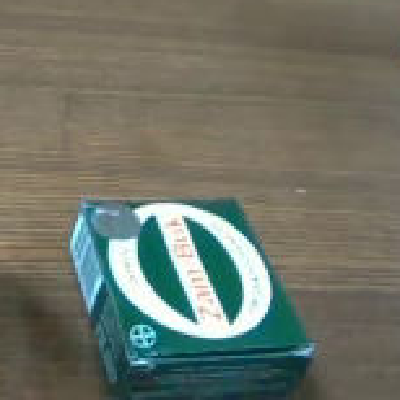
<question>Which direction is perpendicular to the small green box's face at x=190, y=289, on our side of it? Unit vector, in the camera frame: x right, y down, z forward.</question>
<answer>(0.28, -0.70, -0.66)</answer>
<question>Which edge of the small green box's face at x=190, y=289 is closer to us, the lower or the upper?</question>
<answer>The lower edge.</answer>
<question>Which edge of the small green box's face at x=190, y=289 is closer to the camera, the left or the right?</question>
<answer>The left edge.</answer>
